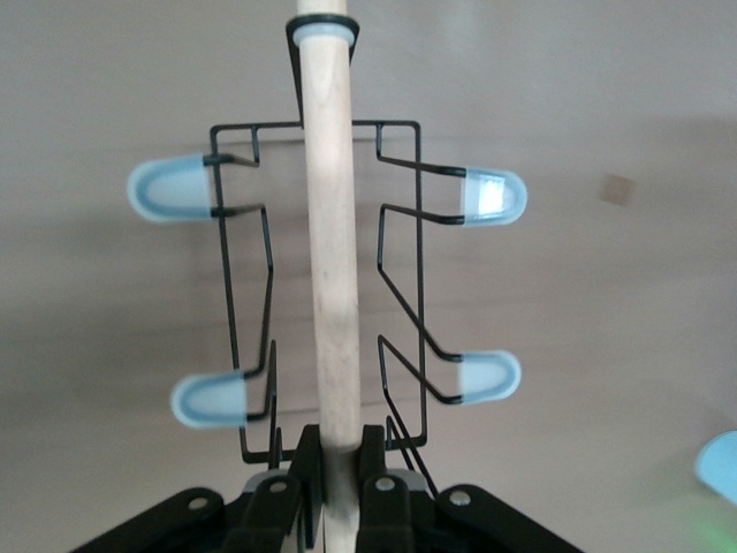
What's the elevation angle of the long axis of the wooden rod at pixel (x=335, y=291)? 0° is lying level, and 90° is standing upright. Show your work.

Ends: upper (x=328, y=35); lower (x=343, y=552)
Axis, lower to upper (right, down, forward): (-0.01, -0.98, -0.20)
Up: (0.13, 0.29, -0.95)
Result: 6°

